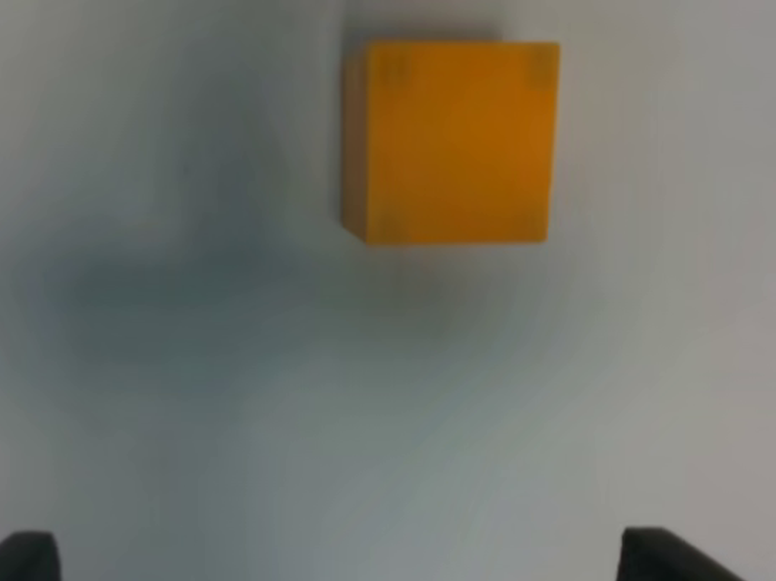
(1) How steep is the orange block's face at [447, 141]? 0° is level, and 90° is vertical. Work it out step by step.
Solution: Normal (right, down, forward): x=0.05, y=0.20, z=-0.98
Up: x=0.20, y=0.09, z=-0.98
Result: 11 deg
